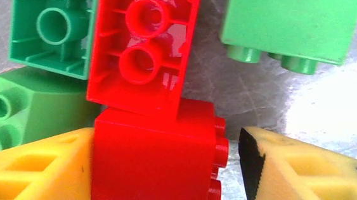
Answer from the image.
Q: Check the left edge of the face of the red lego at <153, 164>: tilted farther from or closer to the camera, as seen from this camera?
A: farther
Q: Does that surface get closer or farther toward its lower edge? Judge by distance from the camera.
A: farther
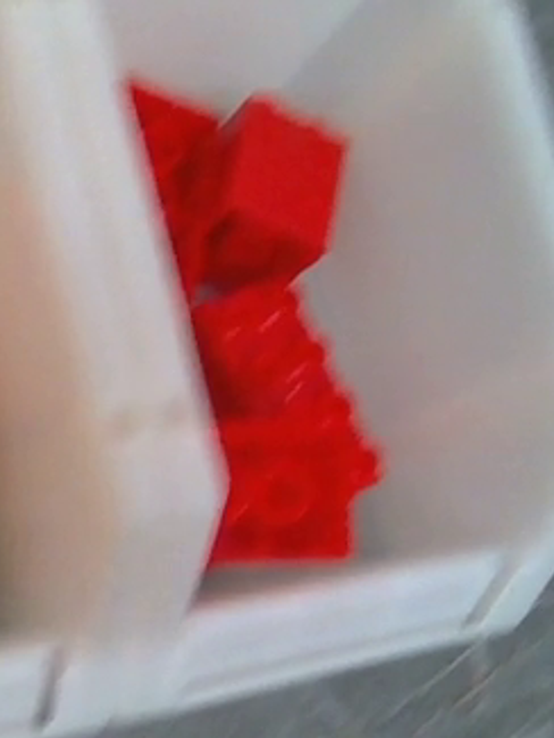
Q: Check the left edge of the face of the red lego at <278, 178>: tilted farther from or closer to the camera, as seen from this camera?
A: closer
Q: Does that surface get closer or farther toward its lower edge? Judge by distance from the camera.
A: closer
